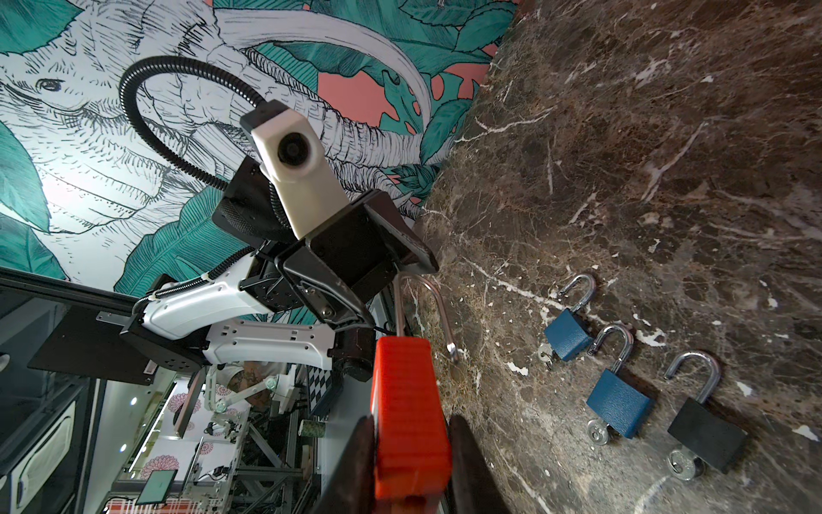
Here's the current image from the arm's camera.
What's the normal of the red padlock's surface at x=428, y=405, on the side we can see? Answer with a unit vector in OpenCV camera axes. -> (0.09, -0.88, -0.46)
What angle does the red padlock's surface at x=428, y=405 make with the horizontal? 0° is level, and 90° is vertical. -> 67°
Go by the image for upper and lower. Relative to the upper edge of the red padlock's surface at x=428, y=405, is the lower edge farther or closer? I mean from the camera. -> Closer
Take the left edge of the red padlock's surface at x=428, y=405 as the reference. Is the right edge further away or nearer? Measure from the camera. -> Further away
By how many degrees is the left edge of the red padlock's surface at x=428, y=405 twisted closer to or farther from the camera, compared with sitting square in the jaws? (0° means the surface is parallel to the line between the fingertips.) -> Closer by 5°
